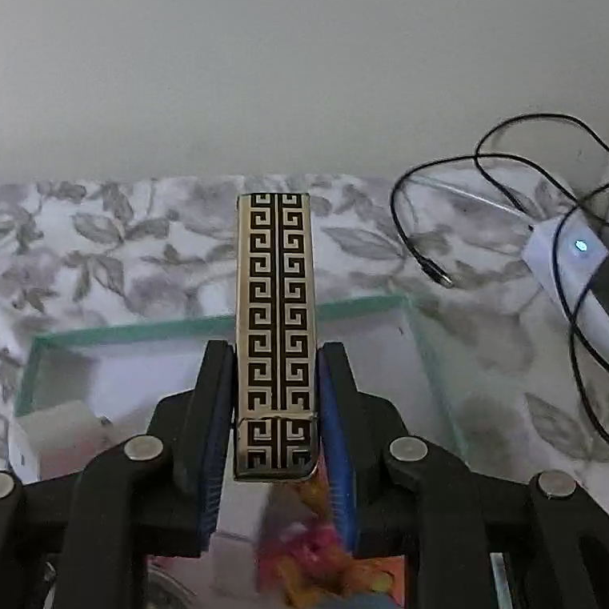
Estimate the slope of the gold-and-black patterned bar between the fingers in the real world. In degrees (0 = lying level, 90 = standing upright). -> 11 deg.
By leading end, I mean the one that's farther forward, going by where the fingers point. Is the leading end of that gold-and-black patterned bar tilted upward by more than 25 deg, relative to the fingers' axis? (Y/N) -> Y
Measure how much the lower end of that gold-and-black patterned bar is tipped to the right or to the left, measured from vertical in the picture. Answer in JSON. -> {"direction": "right", "degrees": 1}
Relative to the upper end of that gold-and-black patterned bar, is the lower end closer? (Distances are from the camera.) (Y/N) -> Y
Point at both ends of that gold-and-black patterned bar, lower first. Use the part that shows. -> (280, 479) and (275, 193)
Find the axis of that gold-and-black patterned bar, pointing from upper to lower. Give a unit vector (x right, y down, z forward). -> [0.05, 0.89, -0.44]
